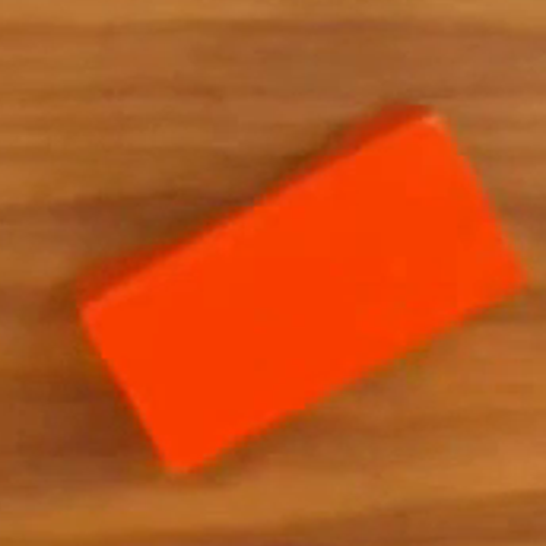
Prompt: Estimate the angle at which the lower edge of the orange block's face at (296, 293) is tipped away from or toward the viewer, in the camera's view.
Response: away from the viewer by 8 deg

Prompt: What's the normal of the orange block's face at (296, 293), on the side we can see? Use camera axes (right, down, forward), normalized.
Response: [0.10, 0.13, -0.99]

